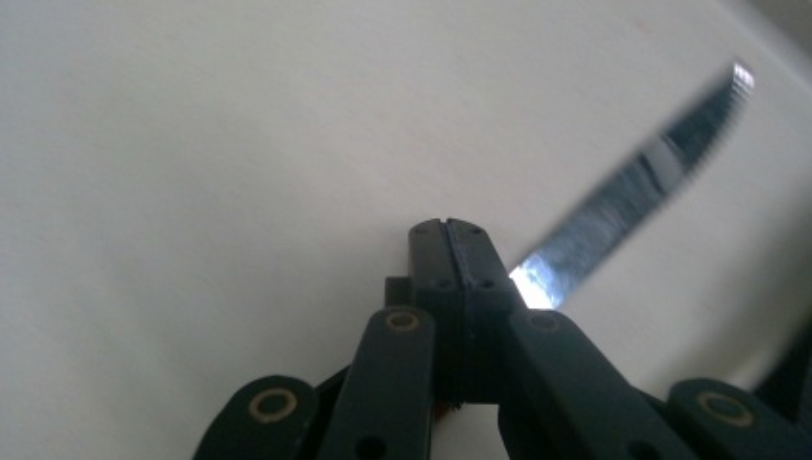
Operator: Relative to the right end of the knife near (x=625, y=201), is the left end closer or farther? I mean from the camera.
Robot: Closer
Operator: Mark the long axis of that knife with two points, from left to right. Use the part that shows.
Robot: (x=522, y=300) and (x=757, y=73)
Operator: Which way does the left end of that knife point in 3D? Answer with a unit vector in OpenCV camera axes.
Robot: [-0.73, 0.67, -0.07]
